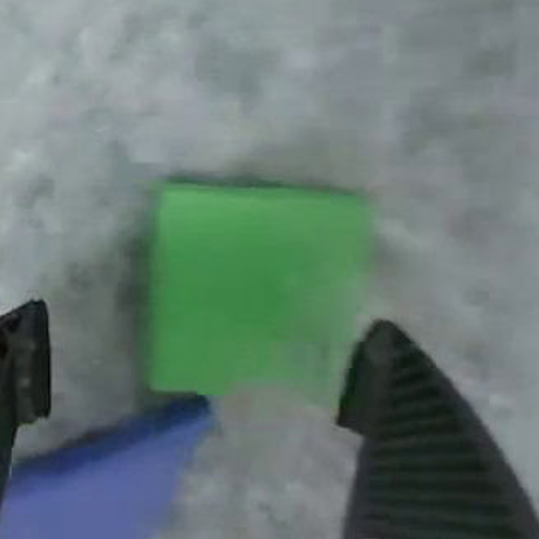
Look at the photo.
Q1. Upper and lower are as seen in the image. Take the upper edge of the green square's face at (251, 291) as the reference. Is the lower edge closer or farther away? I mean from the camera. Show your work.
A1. Normal (right, down, forward): (0.36, 0.38, -0.85)
Result: farther away

